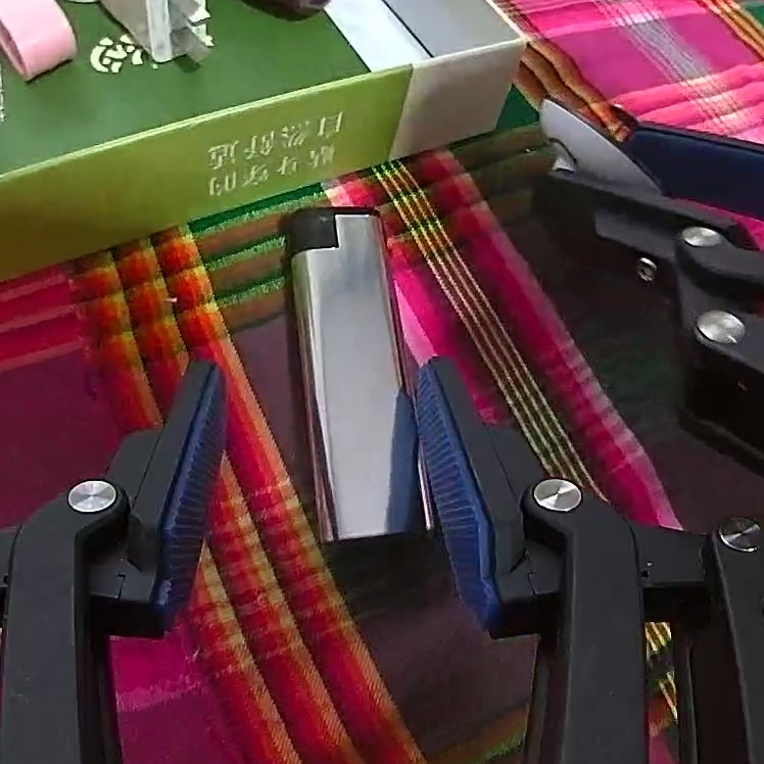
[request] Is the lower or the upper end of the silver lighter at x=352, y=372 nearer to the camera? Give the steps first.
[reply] Ends: upper x=331, y=205; lower x=373, y=539
Axis, lower to upper (right, down, forward): x=-0.14, y=-0.94, z=0.31
Result: Lower.
